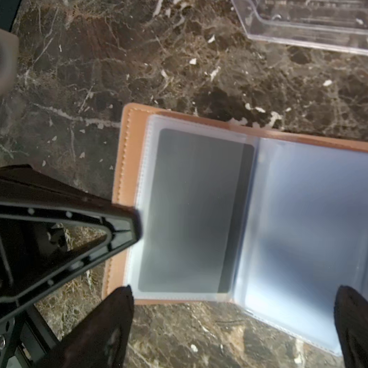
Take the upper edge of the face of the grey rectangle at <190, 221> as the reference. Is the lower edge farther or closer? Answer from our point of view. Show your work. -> Normal (right, down, forward): [0.11, 0.18, -0.98]
Result: farther
